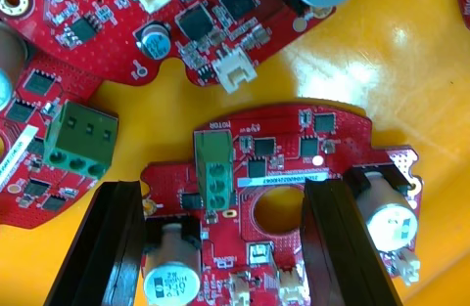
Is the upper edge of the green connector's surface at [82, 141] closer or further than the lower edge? Further
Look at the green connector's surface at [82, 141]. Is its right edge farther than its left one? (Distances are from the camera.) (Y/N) Y
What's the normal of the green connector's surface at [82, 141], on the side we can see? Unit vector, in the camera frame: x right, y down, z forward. x=0.66, y=-0.43, z=-0.62
